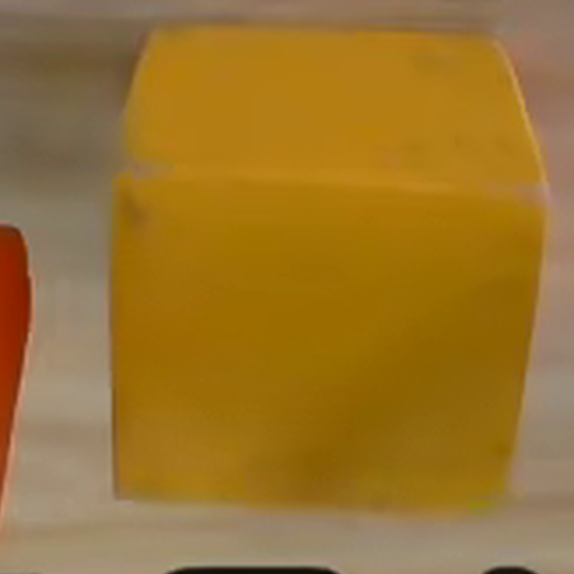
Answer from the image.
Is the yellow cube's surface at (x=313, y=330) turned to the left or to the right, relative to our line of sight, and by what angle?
left by 1°
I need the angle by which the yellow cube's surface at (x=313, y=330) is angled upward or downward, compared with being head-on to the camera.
down by 33°
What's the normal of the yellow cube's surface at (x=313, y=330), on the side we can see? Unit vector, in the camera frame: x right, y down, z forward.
[-0.04, 0.52, -0.86]
